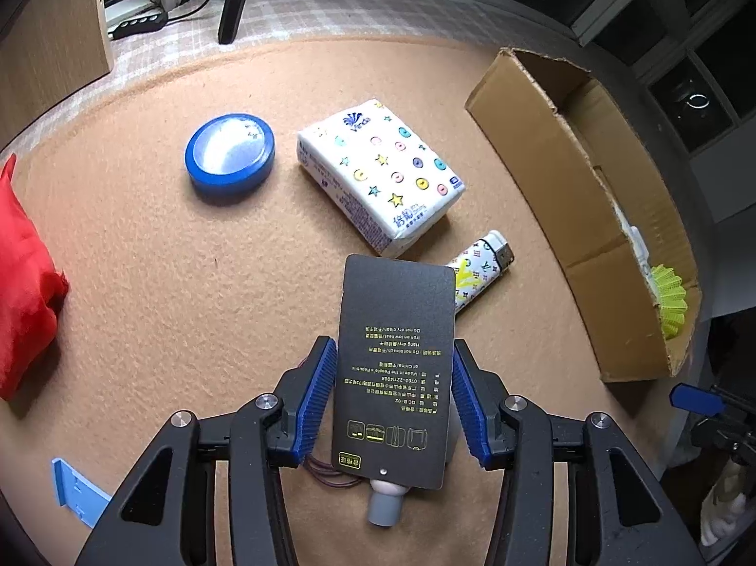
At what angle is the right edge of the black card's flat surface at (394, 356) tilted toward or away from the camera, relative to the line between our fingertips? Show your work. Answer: Normal (right, down, forward): x=-0.21, y=-0.27, z=-0.94
Line between the fingertips: x=1.00, y=0.01, z=-0.03
Result: 11° toward
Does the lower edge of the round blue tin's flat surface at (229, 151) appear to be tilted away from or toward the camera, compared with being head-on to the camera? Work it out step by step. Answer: Normal (right, down, forward): x=0.24, y=-0.27, z=-0.93
Result: toward
